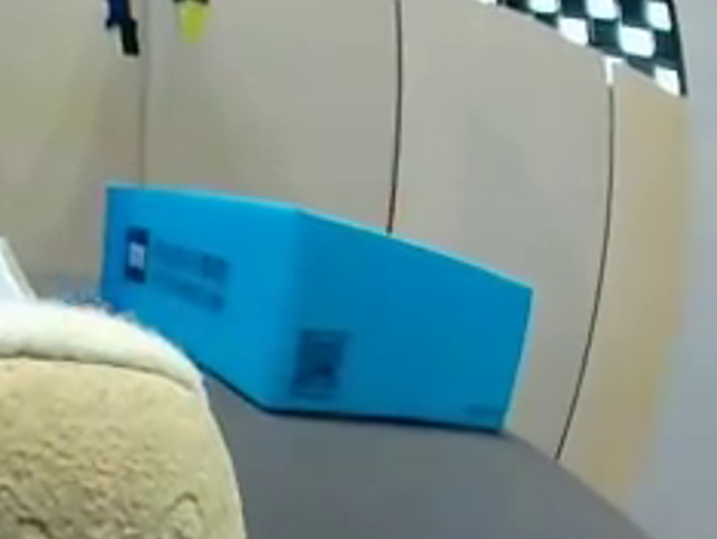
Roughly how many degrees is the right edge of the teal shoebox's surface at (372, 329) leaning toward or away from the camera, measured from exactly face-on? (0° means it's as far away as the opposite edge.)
43 deg away from the camera

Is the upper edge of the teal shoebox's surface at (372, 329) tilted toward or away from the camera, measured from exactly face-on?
toward the camera

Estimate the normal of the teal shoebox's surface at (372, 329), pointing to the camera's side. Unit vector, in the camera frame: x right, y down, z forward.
(0.65, 0.17, -0.74)

